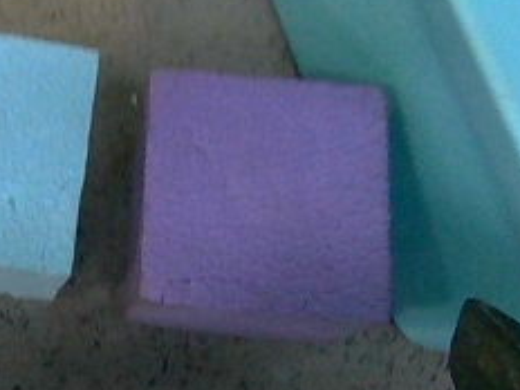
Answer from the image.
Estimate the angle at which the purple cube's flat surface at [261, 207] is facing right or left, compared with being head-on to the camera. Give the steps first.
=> Normal (right, down, forward): [0.21, -0.23, -0.95]
Result: 13° right
